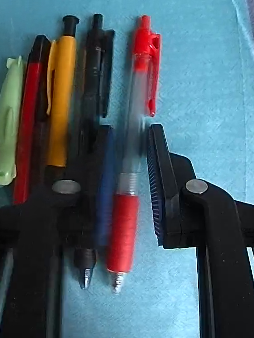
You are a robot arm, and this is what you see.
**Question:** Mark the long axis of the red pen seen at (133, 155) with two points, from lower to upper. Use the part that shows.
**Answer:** (112, 291) and (152, 16)

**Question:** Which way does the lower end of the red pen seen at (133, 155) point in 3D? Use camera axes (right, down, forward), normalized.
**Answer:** [-0.14, 0.99, -0.04]

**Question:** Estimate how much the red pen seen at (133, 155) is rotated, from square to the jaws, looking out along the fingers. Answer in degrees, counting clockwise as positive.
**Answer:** 10

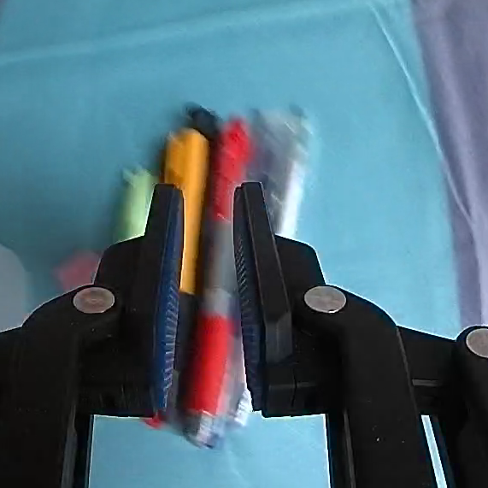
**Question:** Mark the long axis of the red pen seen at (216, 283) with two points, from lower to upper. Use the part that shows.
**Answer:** (202, 445) and (229, 118)

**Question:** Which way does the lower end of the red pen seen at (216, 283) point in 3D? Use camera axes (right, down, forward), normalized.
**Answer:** [-0.05, 0.95, -0.32]

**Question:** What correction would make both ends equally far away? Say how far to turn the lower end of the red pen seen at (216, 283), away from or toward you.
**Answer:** turn it away from me by 15 deg

